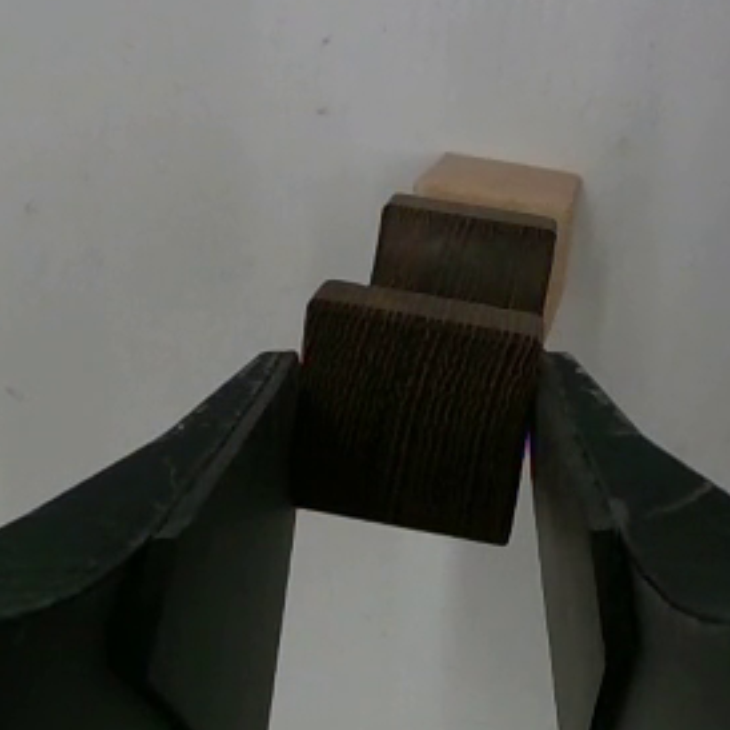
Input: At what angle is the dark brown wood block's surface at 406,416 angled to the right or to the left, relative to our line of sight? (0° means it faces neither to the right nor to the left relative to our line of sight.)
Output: left by 14°
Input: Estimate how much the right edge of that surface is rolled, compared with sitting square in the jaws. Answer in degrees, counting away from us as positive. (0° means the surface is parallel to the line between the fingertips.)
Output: -10
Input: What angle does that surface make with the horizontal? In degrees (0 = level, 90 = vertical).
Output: 6°
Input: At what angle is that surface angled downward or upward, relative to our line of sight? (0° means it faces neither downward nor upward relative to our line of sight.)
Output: down by 20°
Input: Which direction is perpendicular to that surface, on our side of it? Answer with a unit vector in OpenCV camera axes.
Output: (-0.26, 0.29, -0.92)
